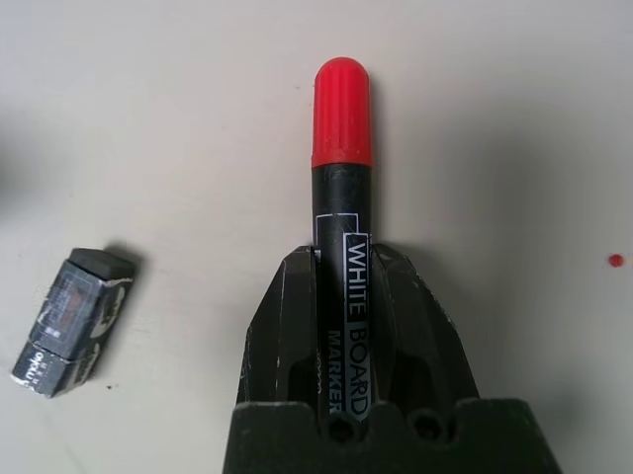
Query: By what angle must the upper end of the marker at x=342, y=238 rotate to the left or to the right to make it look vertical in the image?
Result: Turn it to the right by 1 degree.
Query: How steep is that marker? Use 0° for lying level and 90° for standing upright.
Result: 1 degree.
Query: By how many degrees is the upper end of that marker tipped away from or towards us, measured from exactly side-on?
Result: Away from us by 5 degrees.
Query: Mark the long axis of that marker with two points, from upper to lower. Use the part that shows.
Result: x=340, y=57 and x=344, y=419
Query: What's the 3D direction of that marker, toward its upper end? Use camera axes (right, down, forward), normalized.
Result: x=-0.01, y=-1.00, z=0.08
